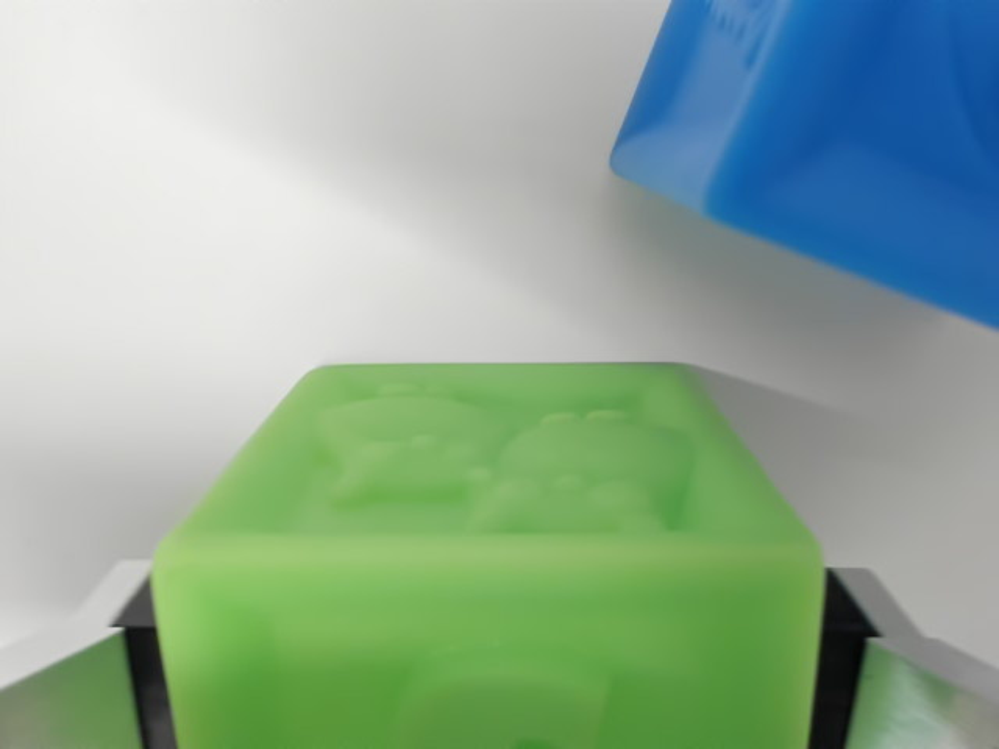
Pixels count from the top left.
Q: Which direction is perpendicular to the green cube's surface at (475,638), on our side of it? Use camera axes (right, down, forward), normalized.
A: (-0.03, 0.27, -0.96)
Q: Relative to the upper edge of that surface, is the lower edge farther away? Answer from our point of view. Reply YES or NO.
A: YES
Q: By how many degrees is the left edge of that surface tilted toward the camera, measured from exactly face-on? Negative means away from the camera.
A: -3
